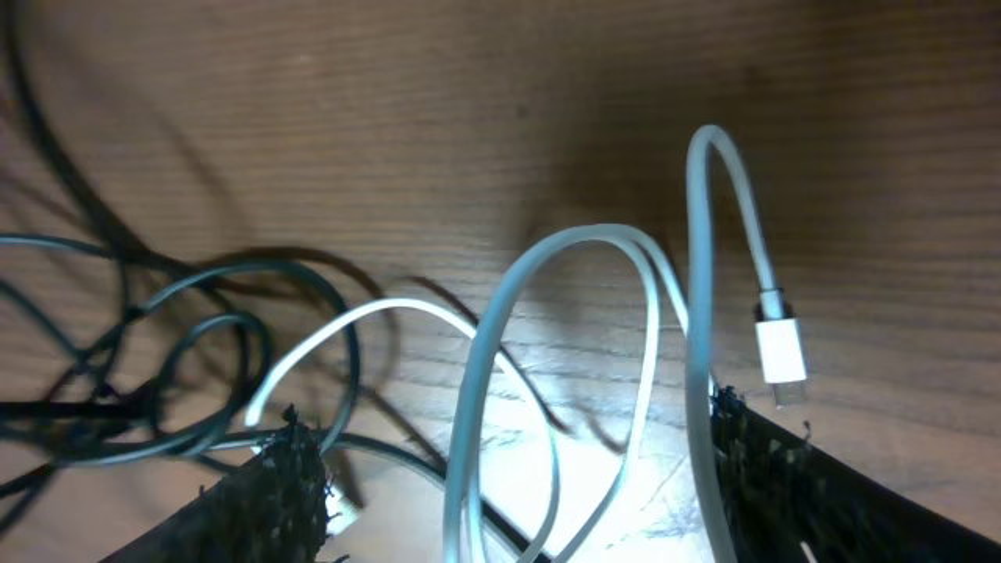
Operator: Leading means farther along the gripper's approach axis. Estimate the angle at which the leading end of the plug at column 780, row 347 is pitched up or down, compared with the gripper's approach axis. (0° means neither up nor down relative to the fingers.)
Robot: 69 degrees up
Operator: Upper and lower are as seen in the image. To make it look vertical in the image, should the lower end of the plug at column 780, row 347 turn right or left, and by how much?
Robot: turn it 10 degrees left
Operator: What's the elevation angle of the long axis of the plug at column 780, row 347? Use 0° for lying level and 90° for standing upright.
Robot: 0 degrees
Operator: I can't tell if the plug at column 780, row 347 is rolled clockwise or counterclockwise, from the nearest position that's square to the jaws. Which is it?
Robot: counterclockwise
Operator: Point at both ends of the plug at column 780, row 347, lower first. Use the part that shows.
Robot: column 791, row 406 and column 770, row 289
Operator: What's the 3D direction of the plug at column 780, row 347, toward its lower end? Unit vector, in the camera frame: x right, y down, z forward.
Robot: (0.21, 0.98, 0.06)
